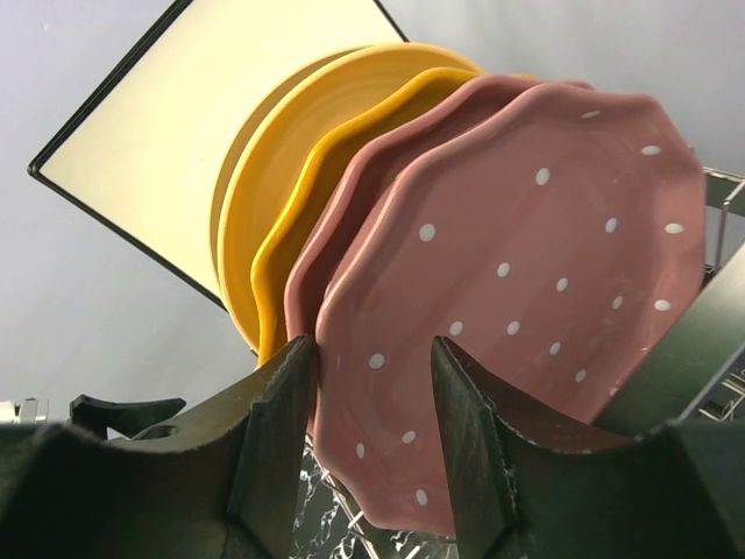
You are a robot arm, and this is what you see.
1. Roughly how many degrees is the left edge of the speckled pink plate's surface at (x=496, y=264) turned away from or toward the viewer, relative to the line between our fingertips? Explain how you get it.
Normal (right, down, forward): [0.40, 0.36, -0.84]
Line between the fingertips: [1.00, -0.01, -0.01]
Result: toward by 24 degrees
